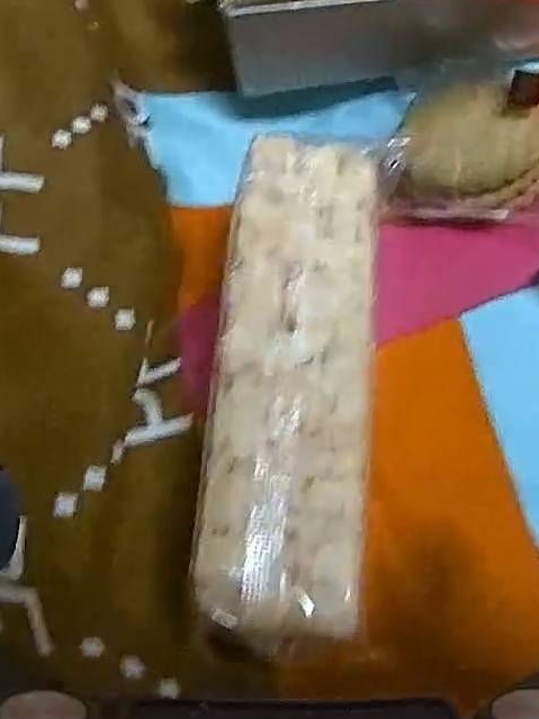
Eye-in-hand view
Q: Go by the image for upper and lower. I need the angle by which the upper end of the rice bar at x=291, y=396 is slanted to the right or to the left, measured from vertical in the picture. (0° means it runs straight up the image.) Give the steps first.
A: Ends: upper x=306, y=138; lower x=275, y=652
Result: To the right by 4°
